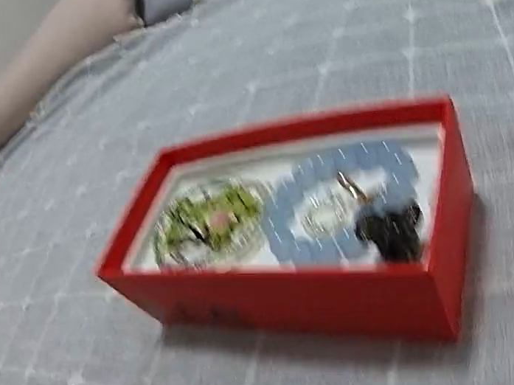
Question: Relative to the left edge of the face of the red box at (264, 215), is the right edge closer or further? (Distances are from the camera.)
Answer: Closer.

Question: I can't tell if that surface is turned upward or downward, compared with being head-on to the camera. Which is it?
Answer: Up.

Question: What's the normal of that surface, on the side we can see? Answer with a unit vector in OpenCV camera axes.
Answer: x=-0.52, y=-0.60, z=-0.61

